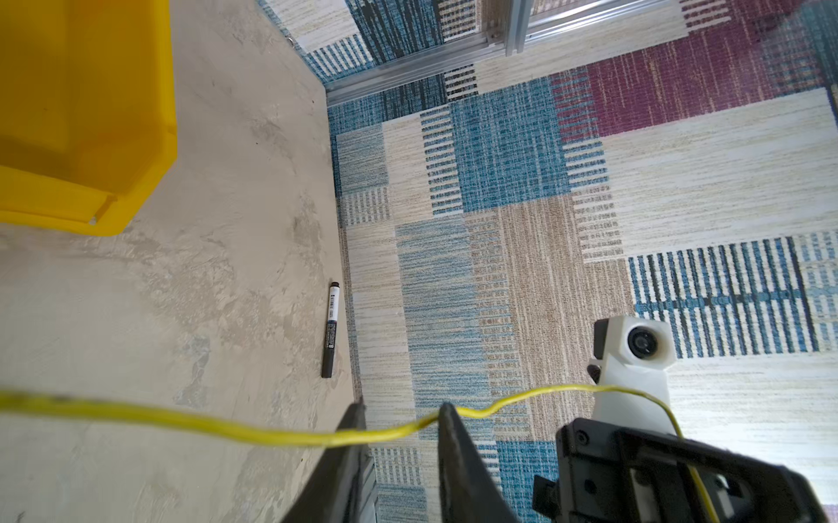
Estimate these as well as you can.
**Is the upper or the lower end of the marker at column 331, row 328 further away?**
upper

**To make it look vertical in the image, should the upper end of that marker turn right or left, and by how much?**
turn it left by 6 deg

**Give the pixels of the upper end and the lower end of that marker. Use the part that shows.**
column 335, row 282 and column 326, row 378

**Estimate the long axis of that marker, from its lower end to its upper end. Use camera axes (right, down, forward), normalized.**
x=-0.03, y=-0.90, z=0.43

